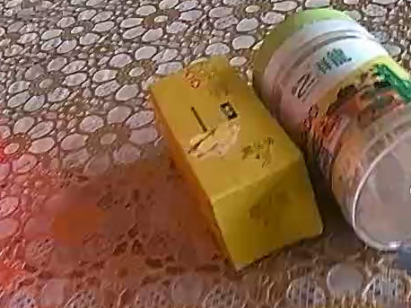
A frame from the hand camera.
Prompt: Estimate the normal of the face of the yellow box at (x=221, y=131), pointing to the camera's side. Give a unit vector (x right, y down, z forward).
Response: x=-0.27, y=-0.74, z=-0.62

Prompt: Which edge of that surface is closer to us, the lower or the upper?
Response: lower

